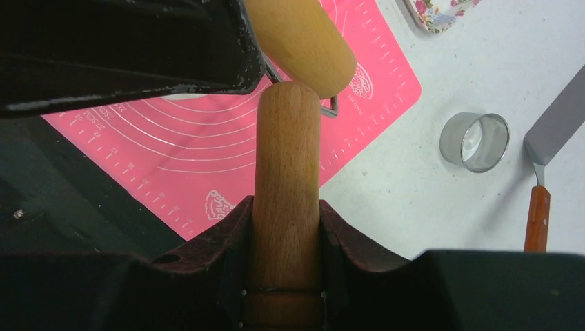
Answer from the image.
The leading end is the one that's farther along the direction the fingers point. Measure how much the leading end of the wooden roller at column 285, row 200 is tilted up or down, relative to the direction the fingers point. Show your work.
Ends: upper column 288, row 82; lower column 282, row 330
Axis, lower to upper (right, down, forward): x=0.02, y=-0.94, z=0.35
Fingers: x=-0.01, y=-0.77, z=0.64
Result: Up by 19°.
